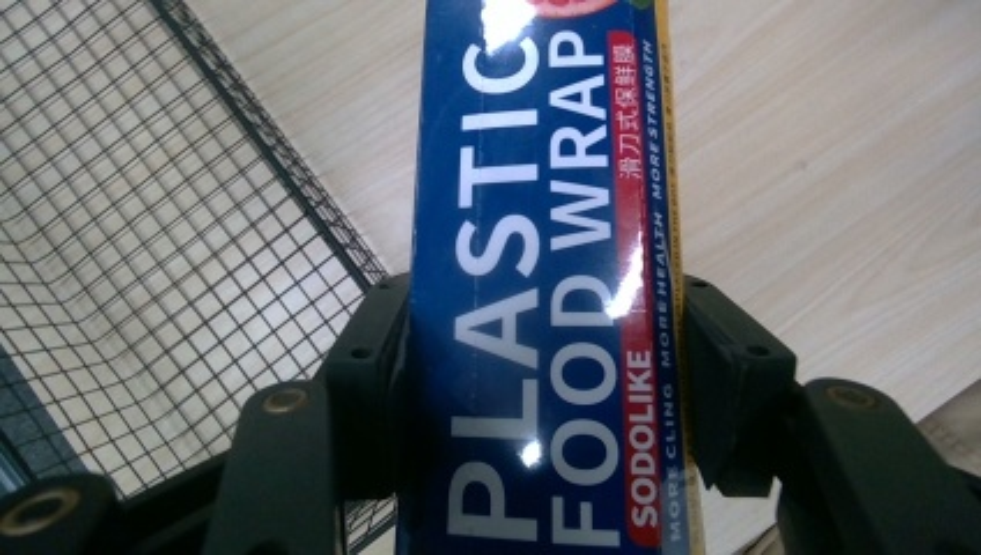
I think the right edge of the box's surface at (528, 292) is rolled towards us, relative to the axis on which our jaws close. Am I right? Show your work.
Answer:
Normal (right, down, forward): (-0.15, -0.24, -0.96)
Line between the fingertips: (1.00, 0.00, 0.00)
Result: Yes
